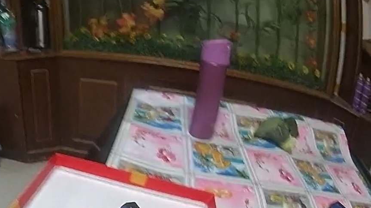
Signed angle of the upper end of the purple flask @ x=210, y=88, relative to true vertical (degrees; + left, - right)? 0
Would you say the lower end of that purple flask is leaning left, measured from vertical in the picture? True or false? true
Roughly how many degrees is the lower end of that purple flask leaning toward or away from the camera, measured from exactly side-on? away by 16°
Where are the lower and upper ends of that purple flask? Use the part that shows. x=198, y=138 and x=218, y=37
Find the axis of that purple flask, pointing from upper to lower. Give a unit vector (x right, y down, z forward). x=-0.20, y=0.92, z=0.34
